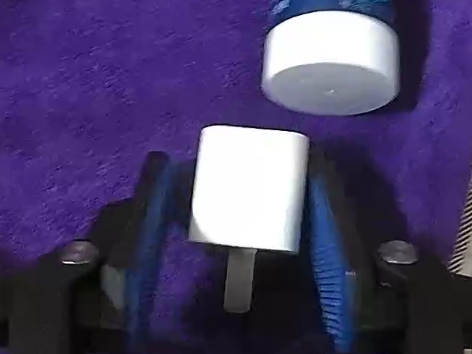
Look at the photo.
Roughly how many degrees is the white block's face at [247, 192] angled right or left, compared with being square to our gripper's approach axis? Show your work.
Normal (right, down, forward): x=-0.13, y=-0.20, z=-0.97
Fingers: x=0.00, y=-0.51, z=0.86
Result: left by 10°

